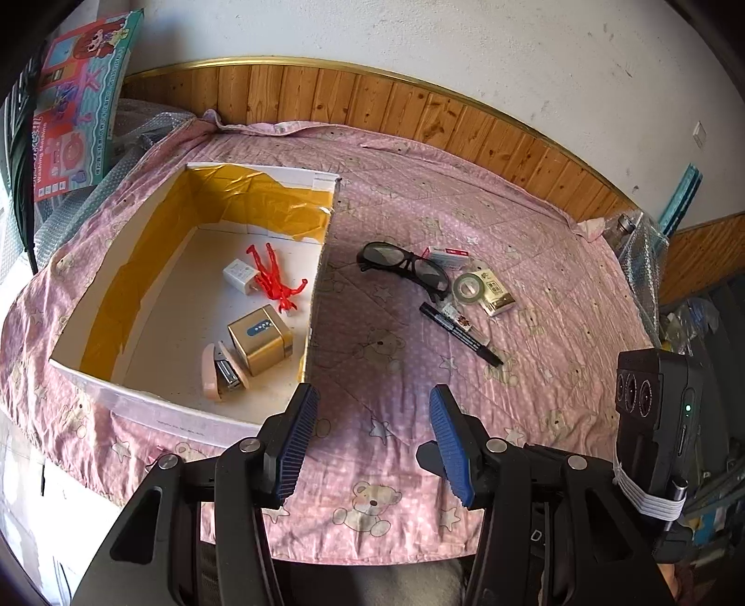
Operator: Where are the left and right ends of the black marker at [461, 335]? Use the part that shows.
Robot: [421, 304] and [500, 366]
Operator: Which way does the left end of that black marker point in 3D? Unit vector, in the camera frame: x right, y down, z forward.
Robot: [-0.78, -0.59, 0.22]
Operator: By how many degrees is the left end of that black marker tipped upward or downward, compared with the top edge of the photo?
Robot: 38° up
